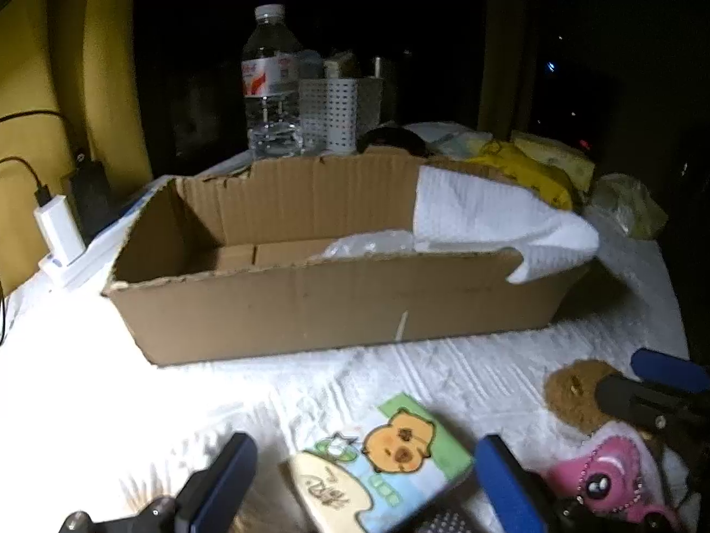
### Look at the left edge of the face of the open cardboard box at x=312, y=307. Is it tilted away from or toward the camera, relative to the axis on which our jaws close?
toward

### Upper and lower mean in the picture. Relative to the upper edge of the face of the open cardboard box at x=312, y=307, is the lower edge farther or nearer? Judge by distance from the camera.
farther

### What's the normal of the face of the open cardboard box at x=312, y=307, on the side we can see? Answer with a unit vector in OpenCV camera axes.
(0.15, 0.71, -0.69)

